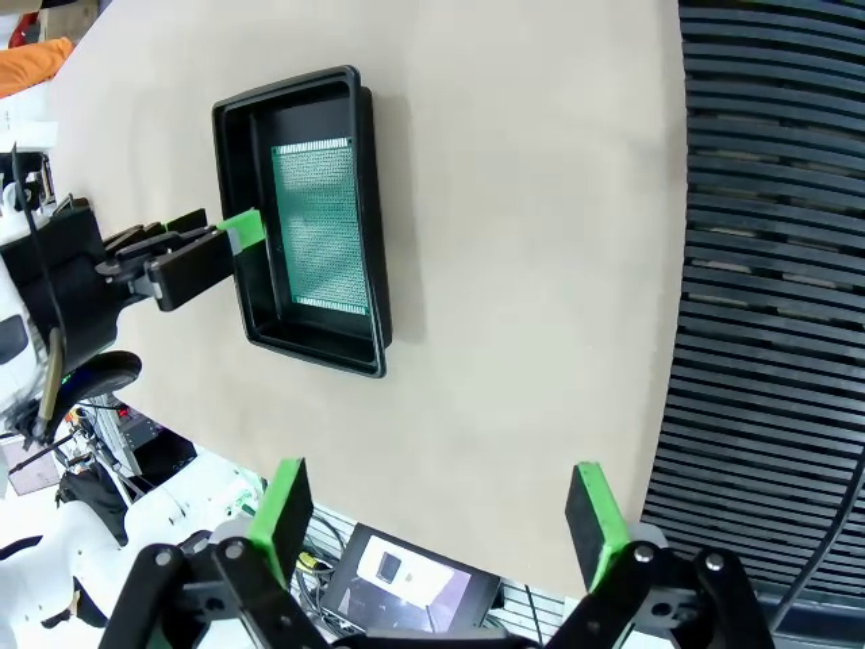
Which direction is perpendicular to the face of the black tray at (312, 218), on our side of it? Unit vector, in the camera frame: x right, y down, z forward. (-0.51, 0.36, -0.78)
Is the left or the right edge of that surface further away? Left
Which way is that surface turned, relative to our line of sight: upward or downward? Down
